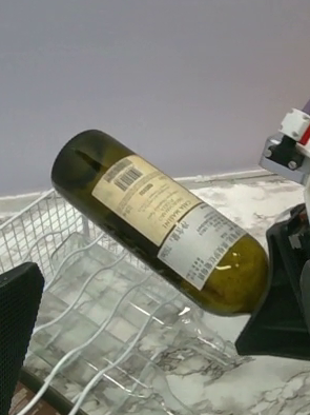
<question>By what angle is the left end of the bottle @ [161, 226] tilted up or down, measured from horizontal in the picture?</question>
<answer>37° up</answer>
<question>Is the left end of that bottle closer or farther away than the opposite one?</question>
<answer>Farther away</answer>
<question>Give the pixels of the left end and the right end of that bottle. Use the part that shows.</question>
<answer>[61, 149] and [260, 301]</answer>
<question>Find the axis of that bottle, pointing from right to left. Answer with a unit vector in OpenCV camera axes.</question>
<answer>x=-0.74, y=-0.56, z=0.36</answer>
